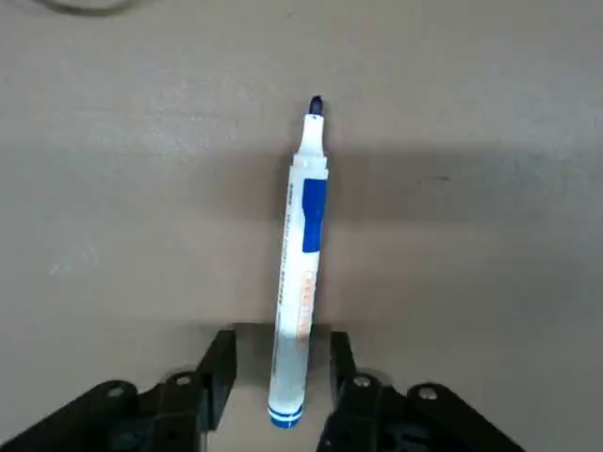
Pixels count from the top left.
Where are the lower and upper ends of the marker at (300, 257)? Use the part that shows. (285, 428) and (314, 96)
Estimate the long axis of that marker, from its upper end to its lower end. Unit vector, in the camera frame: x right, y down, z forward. [-0.08, 0.99, 0.13]
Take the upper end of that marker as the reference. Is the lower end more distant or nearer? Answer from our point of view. more distant
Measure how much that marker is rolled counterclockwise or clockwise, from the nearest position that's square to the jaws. 5 degrees clockwise
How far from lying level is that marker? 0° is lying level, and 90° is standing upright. 2 degrees
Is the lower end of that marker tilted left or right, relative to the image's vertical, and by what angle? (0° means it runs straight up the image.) 5 degrees left
